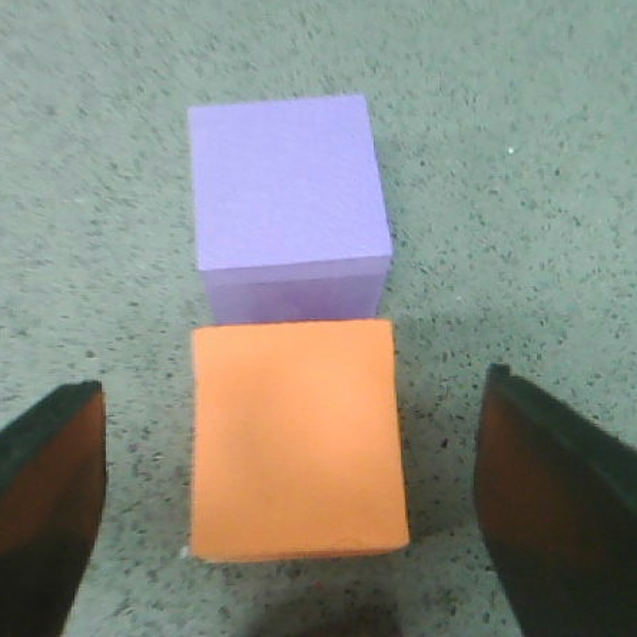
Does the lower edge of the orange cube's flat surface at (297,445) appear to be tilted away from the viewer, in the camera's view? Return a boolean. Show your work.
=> Normal (right, down, forward): (0.01, -0.35, -0.94)
Result: false
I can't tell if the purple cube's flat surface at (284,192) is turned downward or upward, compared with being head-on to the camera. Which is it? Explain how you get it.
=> Normal (right, down, forward): (0.01, -0.31, -0.95)
Result: upward
